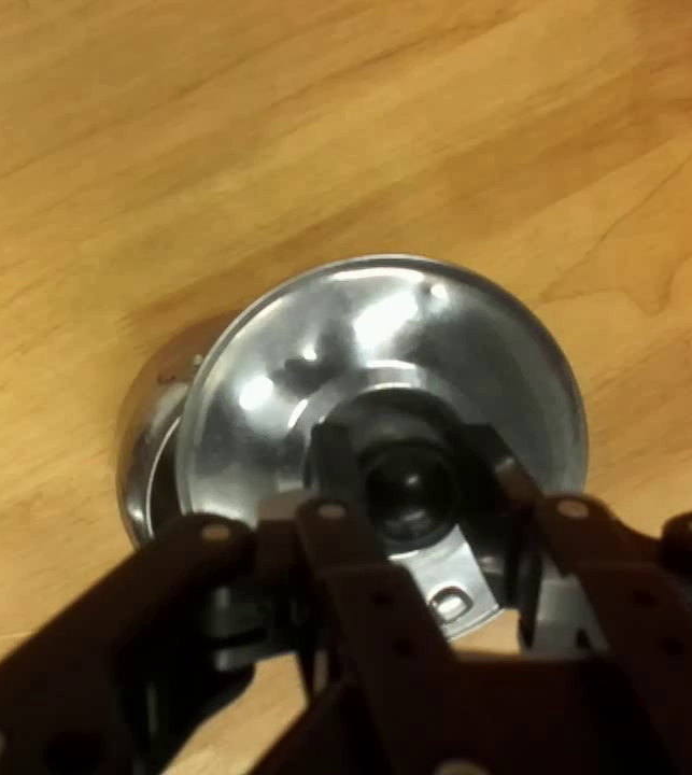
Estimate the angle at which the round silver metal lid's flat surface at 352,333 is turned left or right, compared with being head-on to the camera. 9° right
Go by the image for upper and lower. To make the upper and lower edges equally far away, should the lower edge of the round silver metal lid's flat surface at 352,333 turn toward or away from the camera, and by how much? turn it 5° toward the camera
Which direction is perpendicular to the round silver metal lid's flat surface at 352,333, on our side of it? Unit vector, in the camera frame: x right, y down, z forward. [0.14, 0.15, -0.98]
